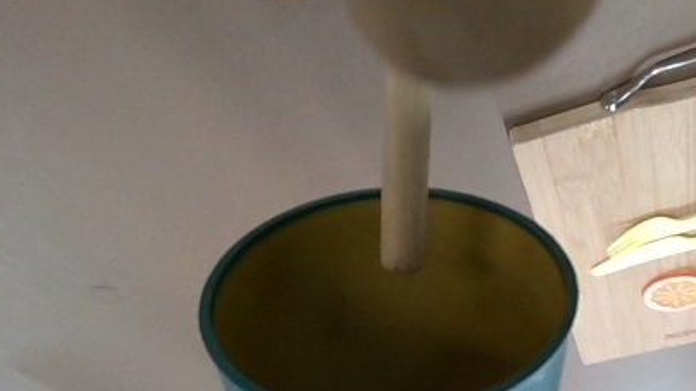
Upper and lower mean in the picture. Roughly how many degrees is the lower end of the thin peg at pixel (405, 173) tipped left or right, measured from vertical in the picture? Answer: 4 degrees left
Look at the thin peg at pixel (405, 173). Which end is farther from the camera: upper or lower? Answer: the lower end
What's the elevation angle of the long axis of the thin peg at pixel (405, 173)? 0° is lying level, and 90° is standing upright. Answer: 25 degrees
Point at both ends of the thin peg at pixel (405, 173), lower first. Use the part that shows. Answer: (399, 270) and (412, 69)
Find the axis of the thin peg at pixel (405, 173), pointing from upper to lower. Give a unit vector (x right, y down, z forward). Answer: (-0.03, 0.93, 0.37)
